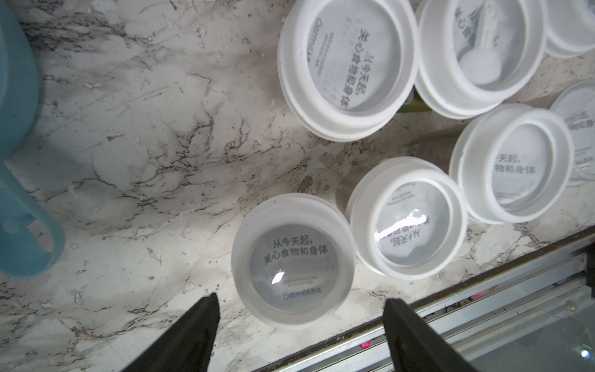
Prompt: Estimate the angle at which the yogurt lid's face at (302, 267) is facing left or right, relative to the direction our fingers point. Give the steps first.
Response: Normal (right, down, forward): x=0.01, y=0.18, z=-0.98
Fingers: x=0.01, y=-0.44, z=0.90
Result: right by 2°

